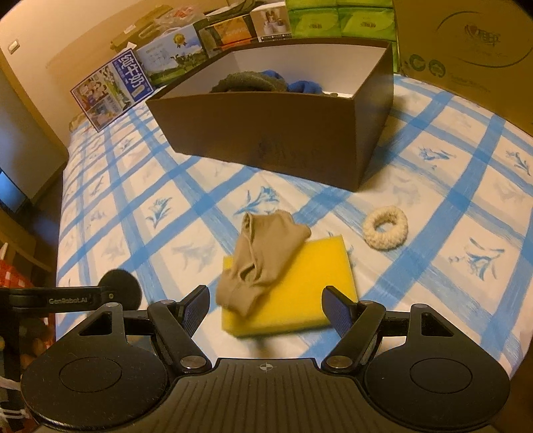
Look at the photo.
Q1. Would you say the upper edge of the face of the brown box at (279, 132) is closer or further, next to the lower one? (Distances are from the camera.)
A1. Closer

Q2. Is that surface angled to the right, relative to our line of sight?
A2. Nope

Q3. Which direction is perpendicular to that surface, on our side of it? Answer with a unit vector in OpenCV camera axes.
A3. [-0.51, 0.75, -0.42]

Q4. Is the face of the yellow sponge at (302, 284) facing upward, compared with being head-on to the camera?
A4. Yep

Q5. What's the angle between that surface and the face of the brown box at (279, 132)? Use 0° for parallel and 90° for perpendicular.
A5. 89°

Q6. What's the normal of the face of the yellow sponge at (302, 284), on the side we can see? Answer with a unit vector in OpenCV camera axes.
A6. [-0.24, -0.58, -0.78]

